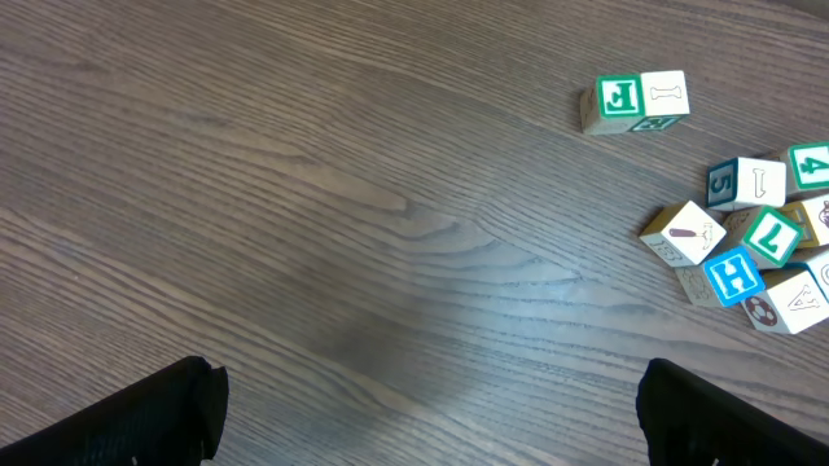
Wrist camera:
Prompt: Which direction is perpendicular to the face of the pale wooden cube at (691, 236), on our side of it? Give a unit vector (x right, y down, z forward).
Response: x=-0.03, y=-0.10, z=-0.99

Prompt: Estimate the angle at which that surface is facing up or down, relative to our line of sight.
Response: 6 degrees up.

